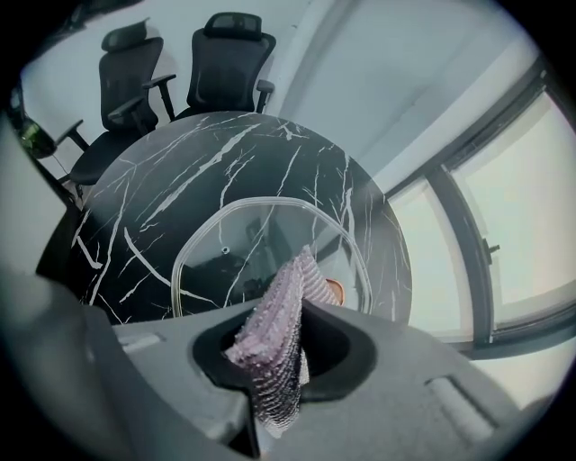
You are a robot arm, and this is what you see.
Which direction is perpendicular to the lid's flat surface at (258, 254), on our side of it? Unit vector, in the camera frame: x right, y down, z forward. x=0.33, y=-0.40, z=-0.86
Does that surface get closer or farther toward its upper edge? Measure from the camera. Farther.
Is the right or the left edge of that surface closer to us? Left.
